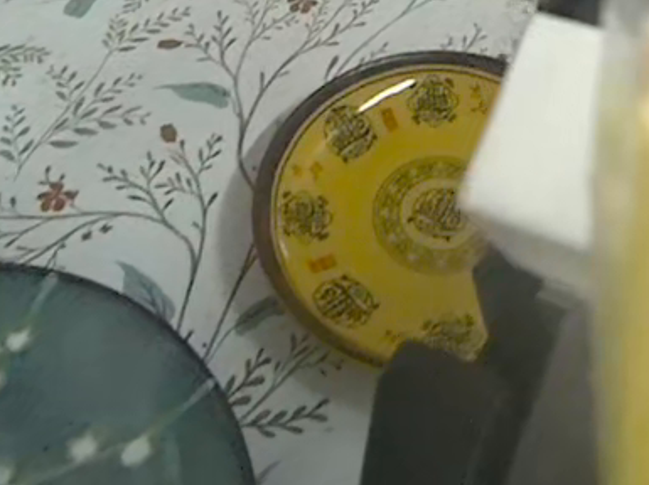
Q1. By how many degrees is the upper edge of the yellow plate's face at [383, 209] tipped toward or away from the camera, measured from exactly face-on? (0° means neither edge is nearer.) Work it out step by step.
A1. Normal (right, down, forward): [0.07, -0.59, -0.81]
Result: 37° away from the camera

